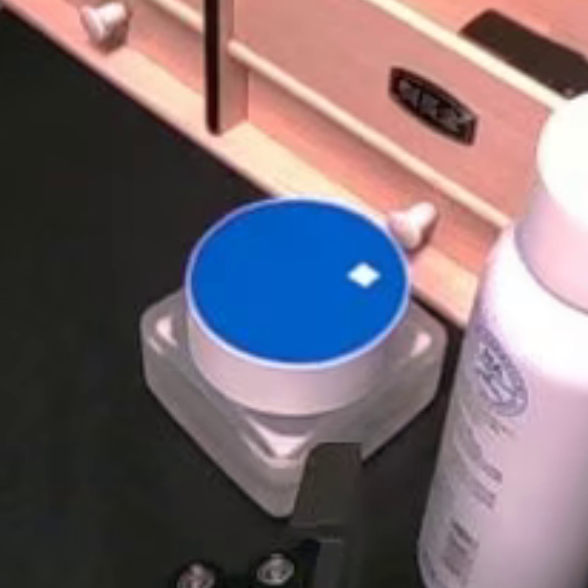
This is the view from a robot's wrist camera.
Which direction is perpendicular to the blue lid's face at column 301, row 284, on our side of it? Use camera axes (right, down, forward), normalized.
(-0.01, -0.64, -0.77)
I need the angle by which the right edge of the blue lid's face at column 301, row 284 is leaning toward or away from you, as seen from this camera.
0 degrees
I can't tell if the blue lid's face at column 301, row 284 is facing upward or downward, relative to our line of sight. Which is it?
upward
